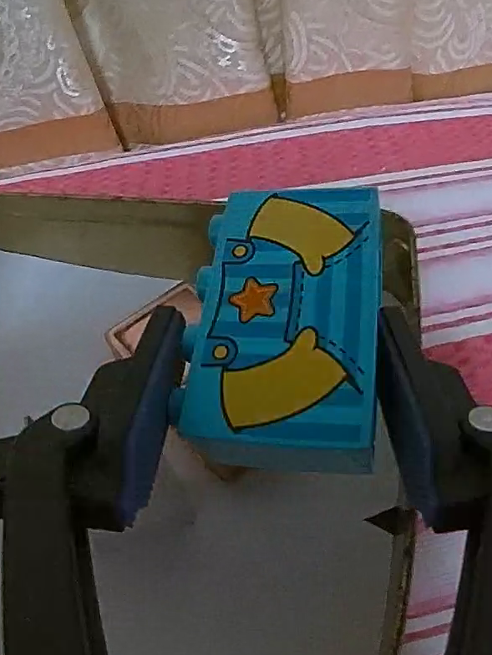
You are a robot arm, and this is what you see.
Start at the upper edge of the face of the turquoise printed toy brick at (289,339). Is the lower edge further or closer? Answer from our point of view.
Closer
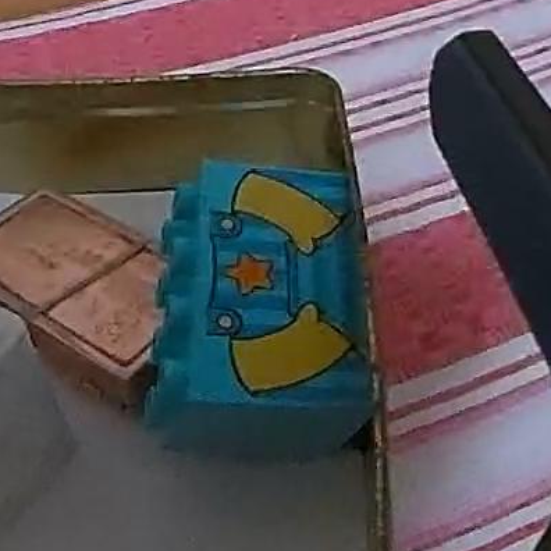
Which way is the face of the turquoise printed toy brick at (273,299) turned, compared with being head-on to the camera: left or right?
Right
